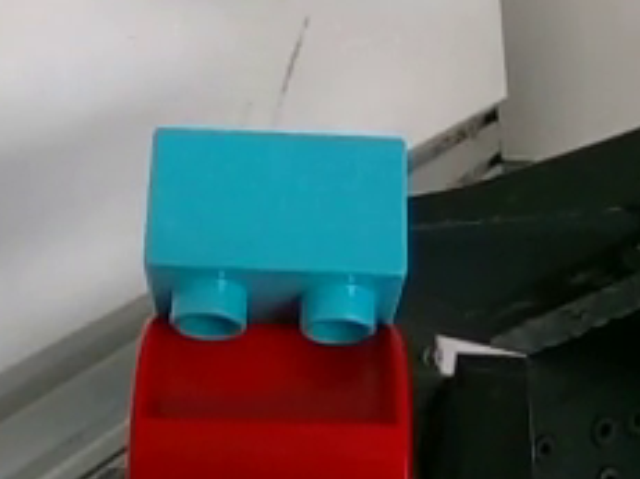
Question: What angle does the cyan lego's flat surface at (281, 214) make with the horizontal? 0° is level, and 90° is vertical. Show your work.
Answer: Normal (right, down, forward): x=0.02, y=-0.42, z=-0.91
Up: x=0.83, y=0.04, z=-0.55
Result: 60 deg.

